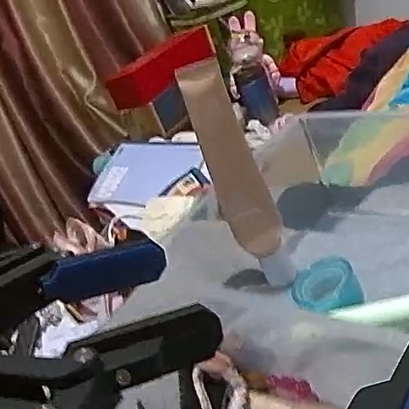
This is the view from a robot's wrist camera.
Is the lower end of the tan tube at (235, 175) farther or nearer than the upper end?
farther
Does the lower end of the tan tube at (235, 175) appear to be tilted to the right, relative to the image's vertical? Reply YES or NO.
YES
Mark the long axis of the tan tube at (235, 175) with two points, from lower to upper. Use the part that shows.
(287, 285) and (192, 62)
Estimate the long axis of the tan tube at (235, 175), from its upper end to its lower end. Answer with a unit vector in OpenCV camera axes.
[0.44, 0.84, 0.32]
